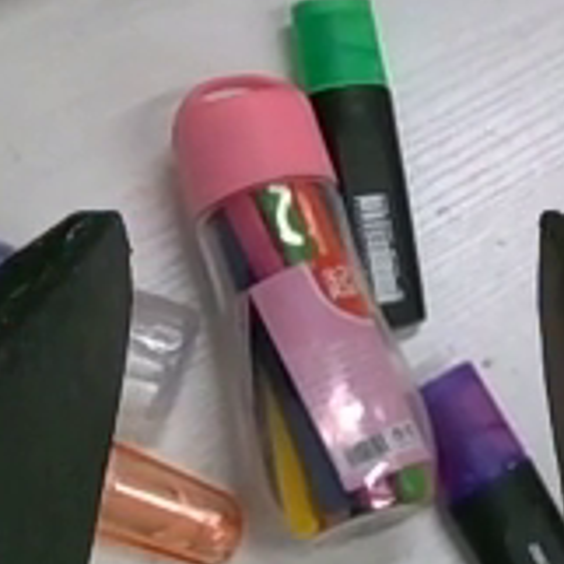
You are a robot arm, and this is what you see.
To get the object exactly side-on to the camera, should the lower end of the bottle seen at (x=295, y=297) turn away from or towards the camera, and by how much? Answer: Turn it away from the camera by 19°.
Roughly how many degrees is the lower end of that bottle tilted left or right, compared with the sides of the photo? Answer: Right by 17°.
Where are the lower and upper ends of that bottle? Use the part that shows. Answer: (x=363, y=525) and (x=229, y=77)
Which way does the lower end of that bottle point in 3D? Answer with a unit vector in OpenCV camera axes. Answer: (0.27, 0.91, -0.32)
